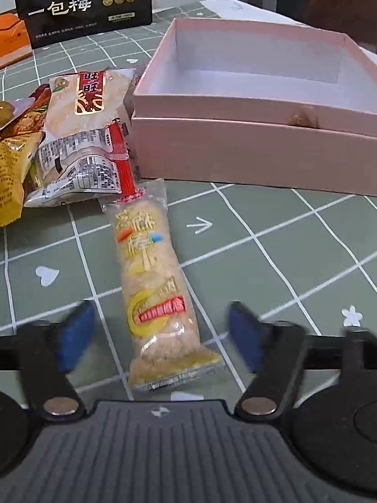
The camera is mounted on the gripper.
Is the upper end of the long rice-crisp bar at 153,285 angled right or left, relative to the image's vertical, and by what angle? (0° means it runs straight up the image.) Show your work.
Ends: upper 132,184; lower 174,386
Result: 12 deg left.

